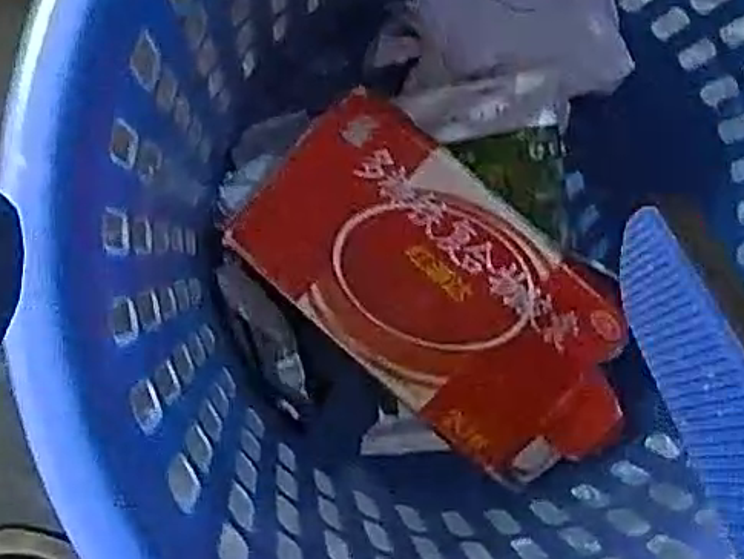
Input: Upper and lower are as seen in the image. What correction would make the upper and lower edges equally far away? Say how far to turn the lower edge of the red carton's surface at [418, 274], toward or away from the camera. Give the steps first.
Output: Normal (right, down, forward): (-0.02, 0.05, -1.00)
Result: Turn it toward the camera by 3°
